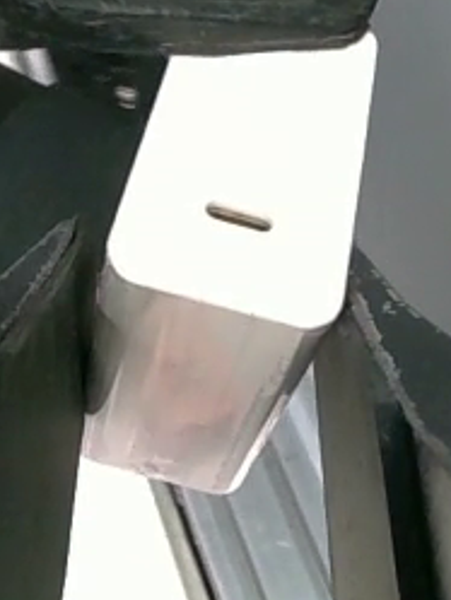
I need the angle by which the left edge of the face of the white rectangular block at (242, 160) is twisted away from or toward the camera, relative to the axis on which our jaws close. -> toward by 9°
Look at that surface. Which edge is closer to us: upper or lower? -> lower
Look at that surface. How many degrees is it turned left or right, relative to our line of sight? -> right by 11°
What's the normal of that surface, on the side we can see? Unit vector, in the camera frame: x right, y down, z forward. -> [0.14, -0.48, -0.86]
